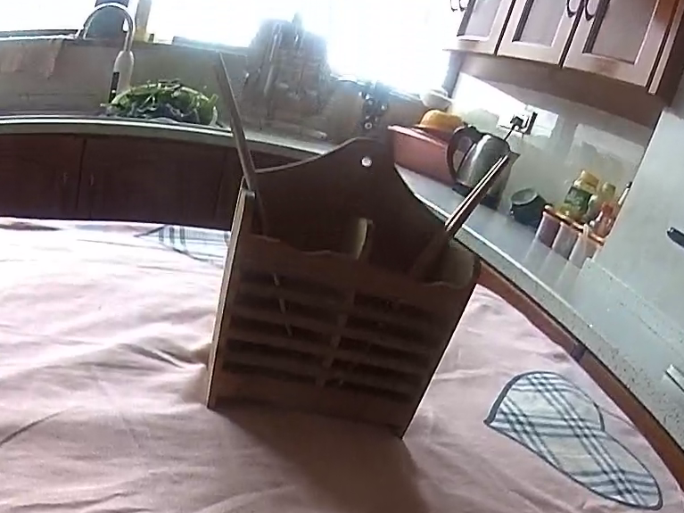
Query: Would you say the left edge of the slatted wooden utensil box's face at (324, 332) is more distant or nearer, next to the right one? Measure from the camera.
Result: nearer
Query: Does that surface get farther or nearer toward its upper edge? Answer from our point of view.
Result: nearer
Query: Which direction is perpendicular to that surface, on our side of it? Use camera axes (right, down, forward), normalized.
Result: [0.19, 0.32, -0.93]
